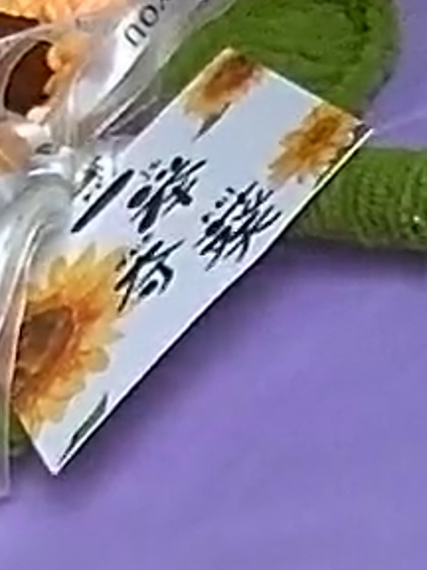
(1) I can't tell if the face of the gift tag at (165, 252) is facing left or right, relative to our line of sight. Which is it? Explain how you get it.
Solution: Normal (right, down, forward): [-0.61, -0.56, -0.56]
Result: left
